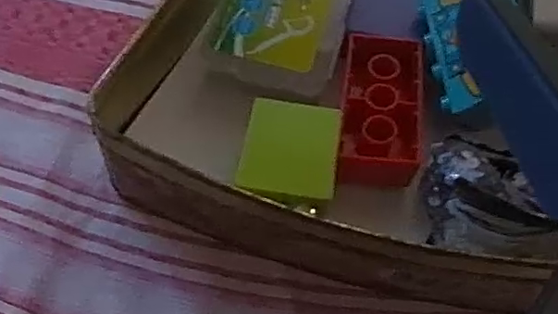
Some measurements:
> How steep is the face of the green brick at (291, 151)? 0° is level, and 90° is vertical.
1 deg.
